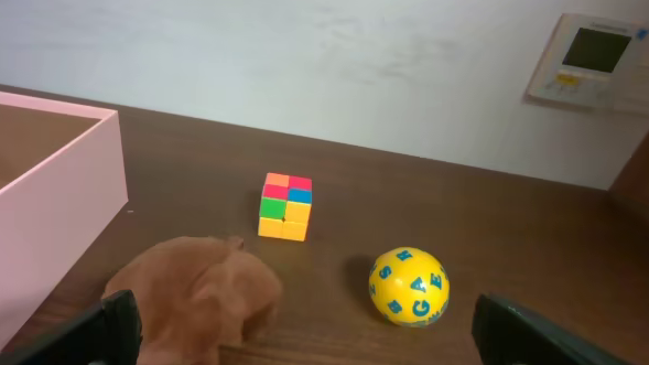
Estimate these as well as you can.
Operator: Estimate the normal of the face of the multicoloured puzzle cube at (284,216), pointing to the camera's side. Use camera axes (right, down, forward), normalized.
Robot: [0.01, 0.54, -0.84]
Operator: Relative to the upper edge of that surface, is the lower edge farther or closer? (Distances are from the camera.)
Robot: farther
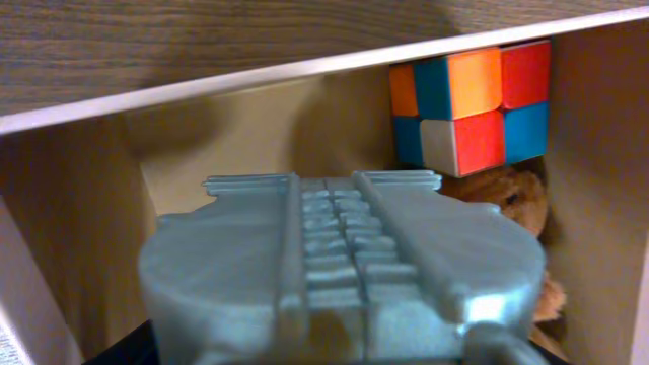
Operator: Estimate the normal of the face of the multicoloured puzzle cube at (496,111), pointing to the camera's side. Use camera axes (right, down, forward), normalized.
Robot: [0.13, 0.32, -0.94]
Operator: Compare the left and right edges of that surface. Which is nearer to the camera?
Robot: left
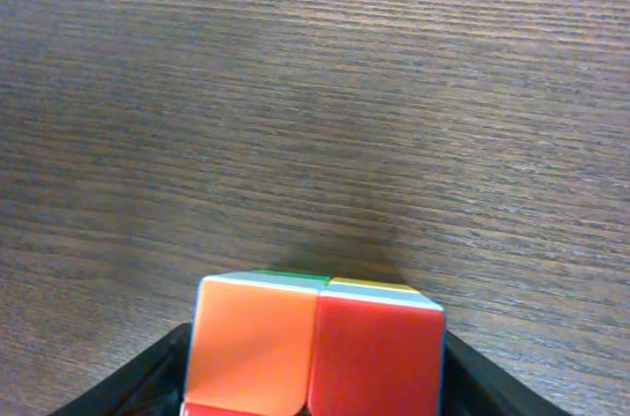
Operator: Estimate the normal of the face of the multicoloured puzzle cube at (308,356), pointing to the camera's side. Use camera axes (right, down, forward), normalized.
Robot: [-0.06, -0.12, -0.99]
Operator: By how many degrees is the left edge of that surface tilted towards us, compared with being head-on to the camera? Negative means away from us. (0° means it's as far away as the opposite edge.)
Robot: -4
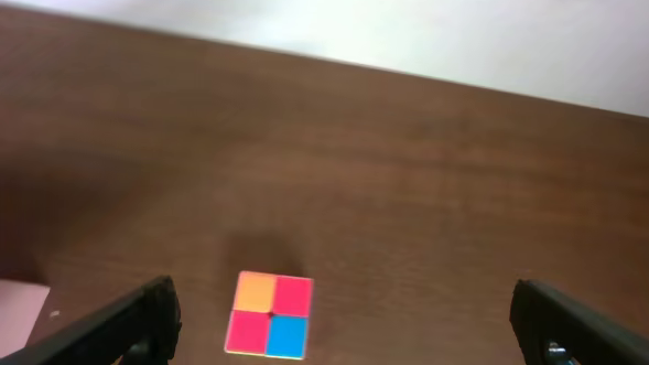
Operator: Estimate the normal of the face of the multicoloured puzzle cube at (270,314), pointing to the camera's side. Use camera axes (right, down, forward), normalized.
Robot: [0.07, -0.38, -0.92]
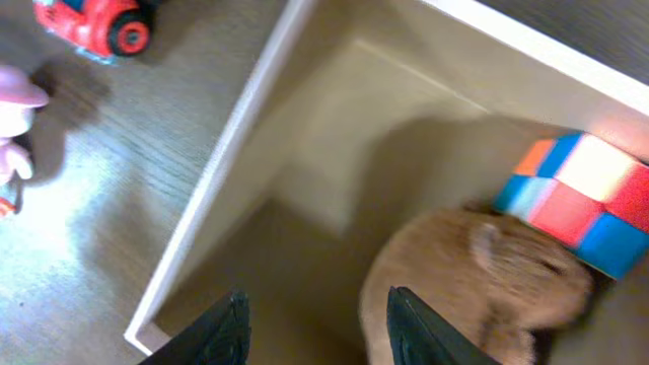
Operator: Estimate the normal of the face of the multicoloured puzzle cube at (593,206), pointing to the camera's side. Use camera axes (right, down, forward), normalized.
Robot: [-0.19, 0.05, -0.98]
